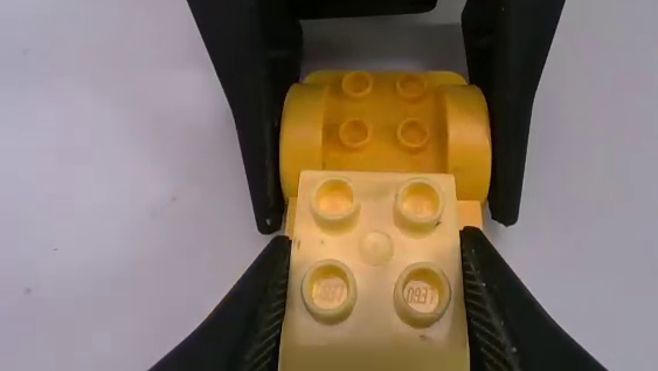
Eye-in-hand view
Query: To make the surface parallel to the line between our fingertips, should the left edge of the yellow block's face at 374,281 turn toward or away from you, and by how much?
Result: Turn it toward me by 1°.
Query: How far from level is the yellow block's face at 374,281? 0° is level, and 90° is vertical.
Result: 2°.
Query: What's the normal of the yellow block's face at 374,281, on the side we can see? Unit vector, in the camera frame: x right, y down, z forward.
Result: x=-0.09, y=-0.32, z=-0.94
